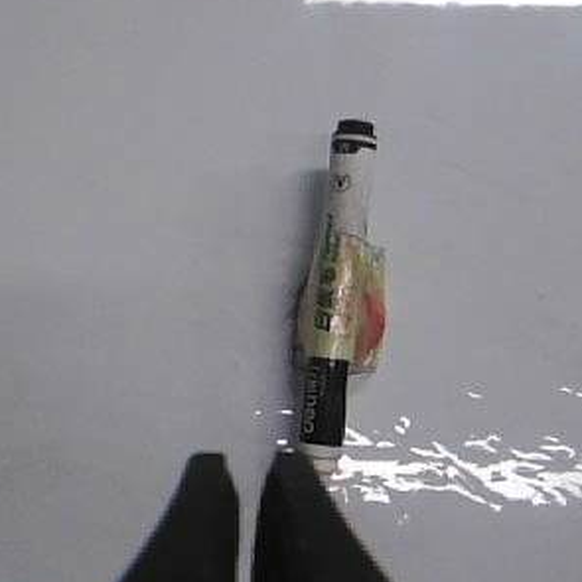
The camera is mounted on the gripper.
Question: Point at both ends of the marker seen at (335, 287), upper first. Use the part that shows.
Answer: (353, 119) and (318, 457)

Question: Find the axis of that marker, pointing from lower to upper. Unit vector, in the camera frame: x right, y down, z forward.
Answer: (0.11, -0.99, 0.05)

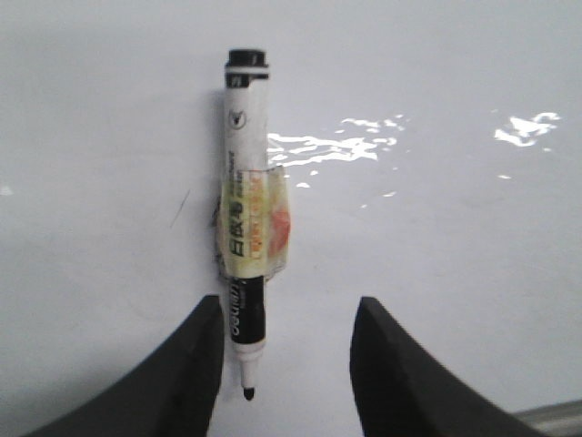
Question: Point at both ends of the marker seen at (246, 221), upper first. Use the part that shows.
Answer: (243, 49) and (248, 400)

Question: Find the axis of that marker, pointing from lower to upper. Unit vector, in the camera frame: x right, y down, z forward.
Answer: (0.01, -0.95, -0.31)

